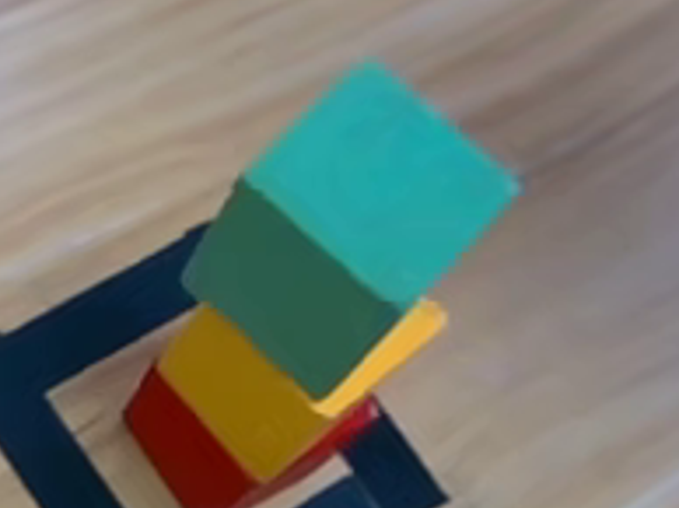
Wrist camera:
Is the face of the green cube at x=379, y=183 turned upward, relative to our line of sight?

Yes

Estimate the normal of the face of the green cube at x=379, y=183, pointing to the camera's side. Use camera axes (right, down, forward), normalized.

x=0.33, y=-0.50, z=-0.80

